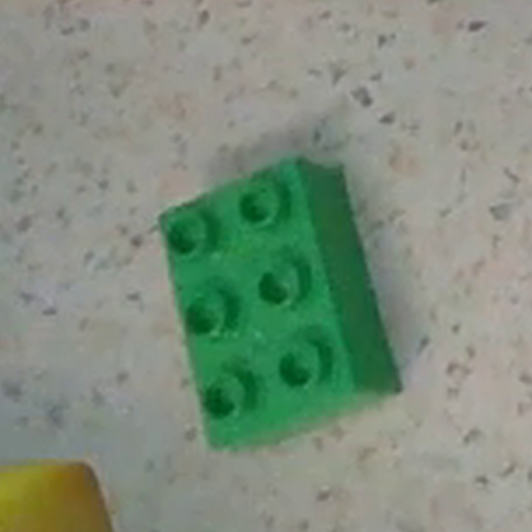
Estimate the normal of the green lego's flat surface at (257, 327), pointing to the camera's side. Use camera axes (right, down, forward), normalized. [-0.51, -0.05, -0.86]
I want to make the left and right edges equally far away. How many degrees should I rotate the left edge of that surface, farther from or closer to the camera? Turn it 31° closer to the camera
